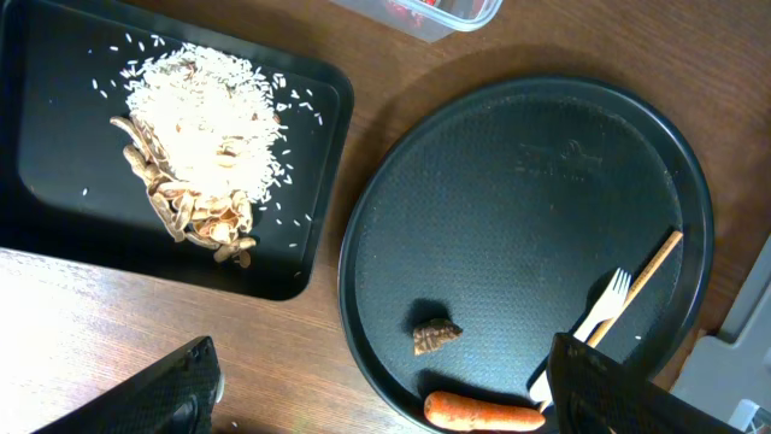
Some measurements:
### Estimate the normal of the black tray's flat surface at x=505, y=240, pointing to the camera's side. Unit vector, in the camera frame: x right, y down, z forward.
[0.12, 0.22, -0.97]

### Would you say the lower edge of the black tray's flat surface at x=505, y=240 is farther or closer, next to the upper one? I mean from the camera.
Farther

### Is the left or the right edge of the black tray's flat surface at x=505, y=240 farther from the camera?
Right

